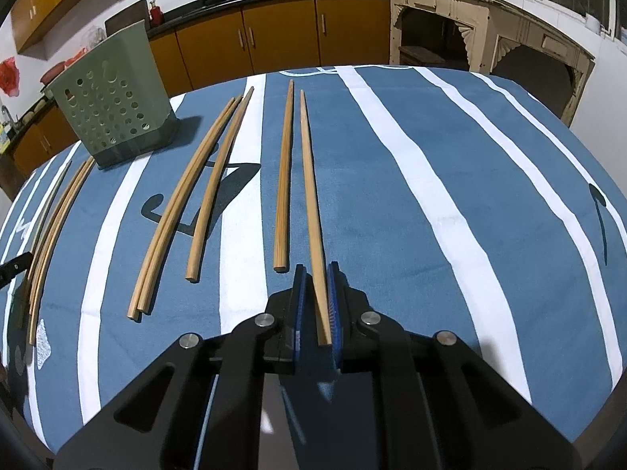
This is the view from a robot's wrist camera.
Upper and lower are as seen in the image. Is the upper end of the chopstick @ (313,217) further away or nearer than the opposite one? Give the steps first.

Ends: upper (301,90); lower (326,345)
Axis, lower to upper (right, down, forward): (-0.08, -0.83, 0.55)
Result: further away

